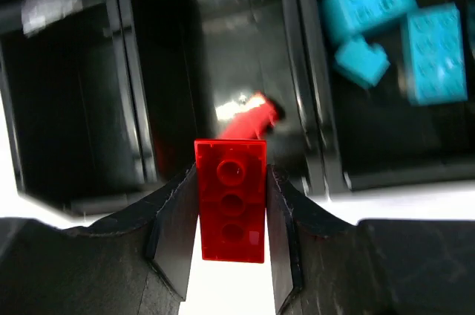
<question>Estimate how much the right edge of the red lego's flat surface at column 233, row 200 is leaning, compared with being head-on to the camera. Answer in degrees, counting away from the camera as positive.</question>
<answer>-7</answer>
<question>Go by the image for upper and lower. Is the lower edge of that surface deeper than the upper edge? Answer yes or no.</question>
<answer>Yes.</answer>
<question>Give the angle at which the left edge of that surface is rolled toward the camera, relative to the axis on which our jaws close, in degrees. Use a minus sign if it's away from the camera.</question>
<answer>-4</answer>
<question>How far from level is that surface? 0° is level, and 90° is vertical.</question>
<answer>11°.</answer>
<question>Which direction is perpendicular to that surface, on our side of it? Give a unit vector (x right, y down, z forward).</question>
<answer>(-0.10, 0.26, -0.96)</answer>
